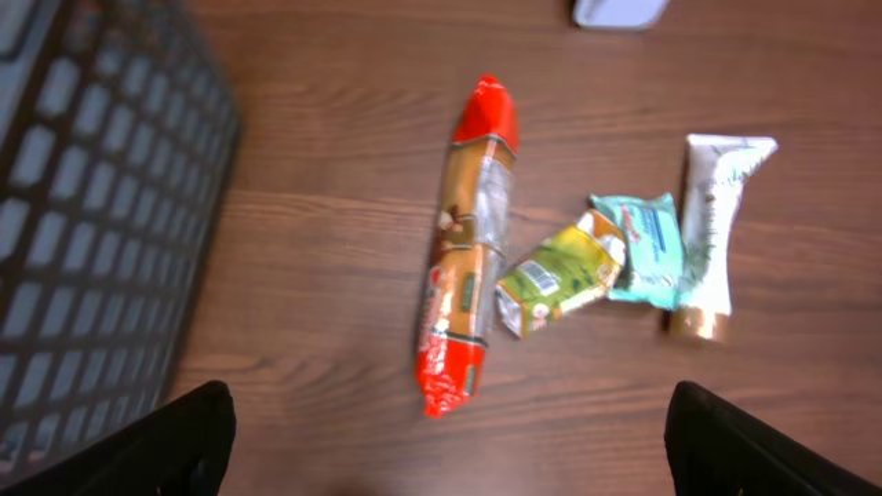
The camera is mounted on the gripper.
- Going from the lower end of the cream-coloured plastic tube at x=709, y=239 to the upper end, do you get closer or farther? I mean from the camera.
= farther
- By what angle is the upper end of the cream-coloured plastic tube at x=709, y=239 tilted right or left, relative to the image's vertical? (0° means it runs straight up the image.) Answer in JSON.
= {"direction": "right", "degrees": 7}
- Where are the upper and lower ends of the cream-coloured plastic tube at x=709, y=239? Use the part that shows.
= x=721, y=135 and x=696, y=339
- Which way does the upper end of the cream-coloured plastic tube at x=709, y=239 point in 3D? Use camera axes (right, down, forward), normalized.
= x=0.25, y=-0.95, z=0.21
